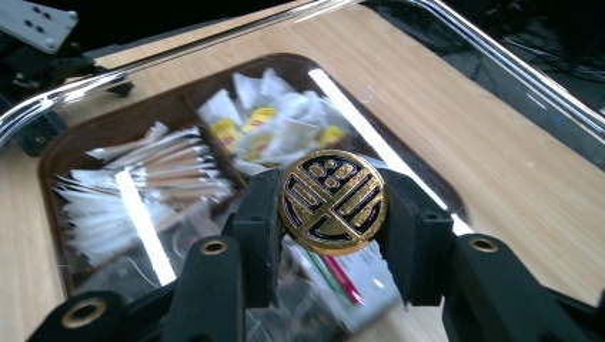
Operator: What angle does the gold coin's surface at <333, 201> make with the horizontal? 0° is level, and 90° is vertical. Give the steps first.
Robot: Normal (right, down, forward): x=-0.09, y=-0.47, z=-0.88
Up: x=0.03, y=-0.57, z=-0.82
Result: 10°.
